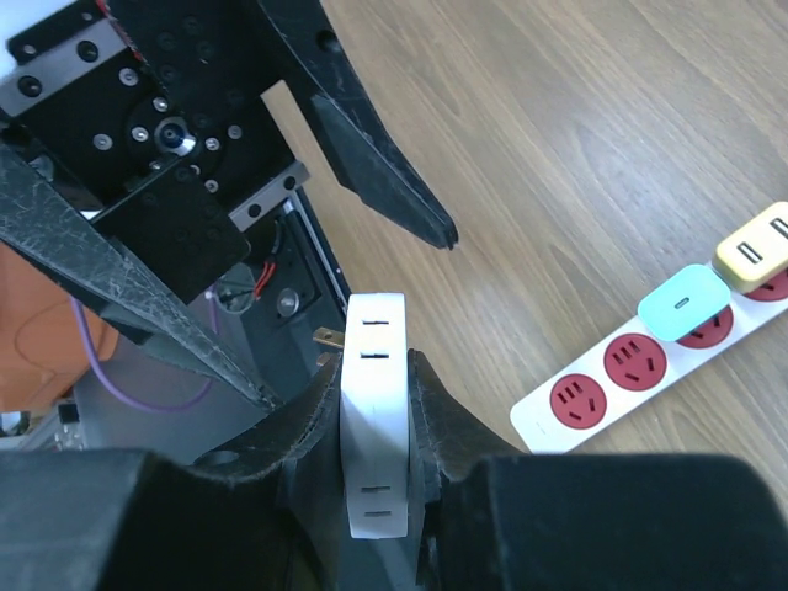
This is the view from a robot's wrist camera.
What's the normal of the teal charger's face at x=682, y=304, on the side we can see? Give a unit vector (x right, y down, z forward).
x=-0.58, y=-0.11, z=-0.81

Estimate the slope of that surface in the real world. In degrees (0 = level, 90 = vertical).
2 degrees

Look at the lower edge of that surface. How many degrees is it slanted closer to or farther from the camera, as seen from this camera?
closer by 5 degrees

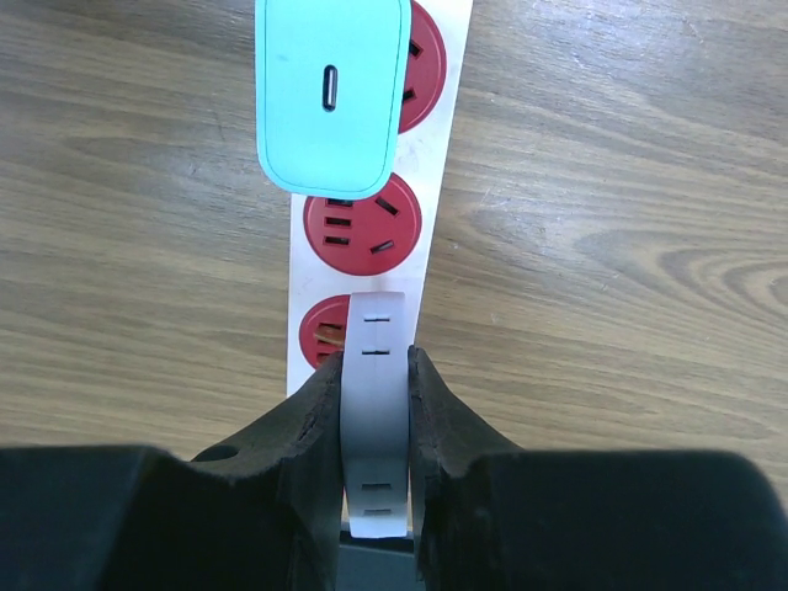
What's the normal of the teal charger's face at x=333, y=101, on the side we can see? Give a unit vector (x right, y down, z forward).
x=-0.03, y=0.49, z=-0.87

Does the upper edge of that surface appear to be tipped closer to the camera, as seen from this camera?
yes

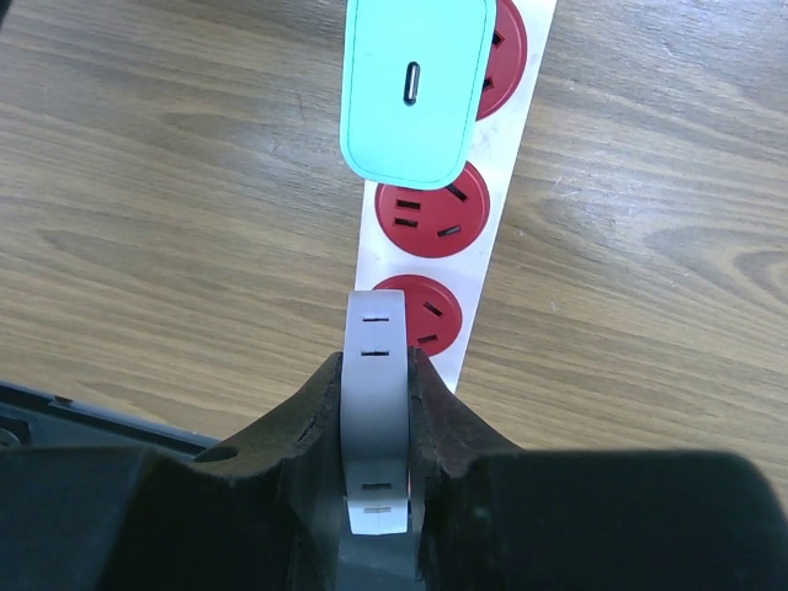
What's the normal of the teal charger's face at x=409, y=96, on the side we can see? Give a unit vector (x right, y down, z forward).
x=-0.15, y=0.52, z=-0.84

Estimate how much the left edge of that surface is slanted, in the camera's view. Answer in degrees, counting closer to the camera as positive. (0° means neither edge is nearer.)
-7

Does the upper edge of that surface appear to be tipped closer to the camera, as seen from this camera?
yes

